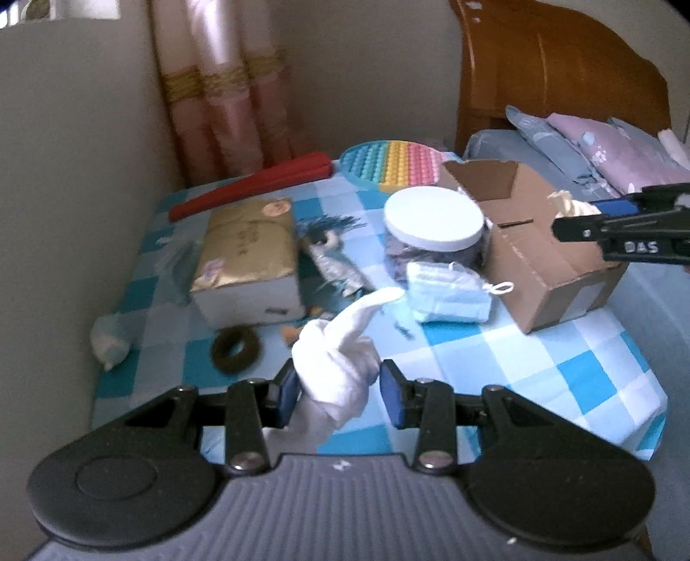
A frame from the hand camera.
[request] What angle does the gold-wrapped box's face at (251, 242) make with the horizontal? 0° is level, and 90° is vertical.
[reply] 1°
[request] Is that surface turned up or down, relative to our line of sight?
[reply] up
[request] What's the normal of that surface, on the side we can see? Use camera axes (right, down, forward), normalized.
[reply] [-0.03, -0.71, -0.70]
